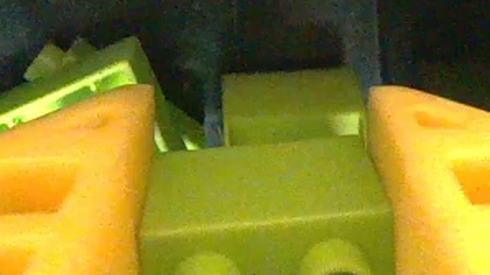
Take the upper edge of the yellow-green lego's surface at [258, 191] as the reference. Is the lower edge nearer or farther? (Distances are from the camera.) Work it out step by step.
Normal (right, down, forward): [-0.05, -0.89, -0.46]
Result: nearer
